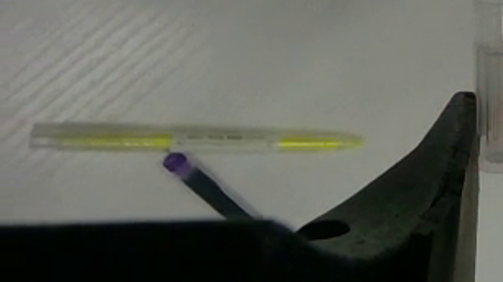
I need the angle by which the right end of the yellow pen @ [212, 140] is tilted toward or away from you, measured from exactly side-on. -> 7° away from me
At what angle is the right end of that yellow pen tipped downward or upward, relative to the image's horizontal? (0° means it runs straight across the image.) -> 1° downward
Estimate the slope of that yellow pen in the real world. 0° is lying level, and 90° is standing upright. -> 0°
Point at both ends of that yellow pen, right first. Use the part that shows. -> [362, 143] and [31, 136]
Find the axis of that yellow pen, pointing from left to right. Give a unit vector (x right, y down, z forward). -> (0.98, 0.05, 0.17)
